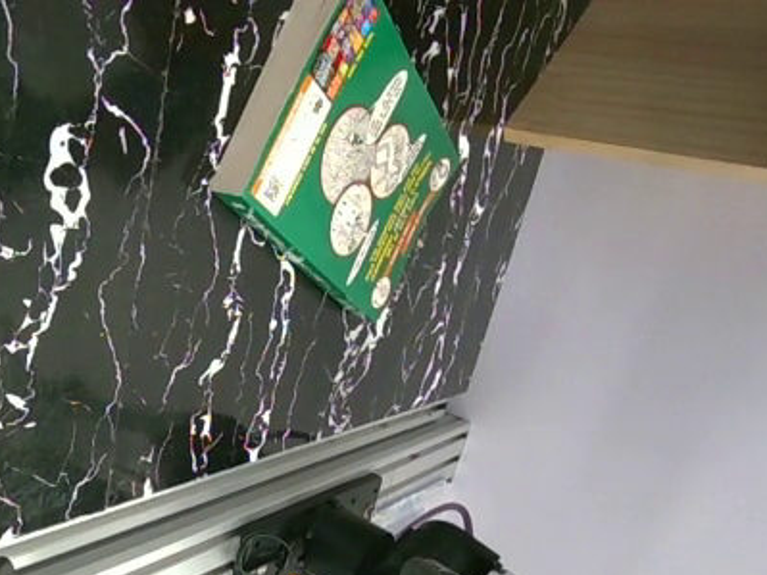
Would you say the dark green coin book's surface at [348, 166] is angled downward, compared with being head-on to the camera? yes
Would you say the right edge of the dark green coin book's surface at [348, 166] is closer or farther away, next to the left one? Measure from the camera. farther away
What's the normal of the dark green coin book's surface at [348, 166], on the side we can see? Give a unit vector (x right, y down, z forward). [0.83, 0.30, -0.46]
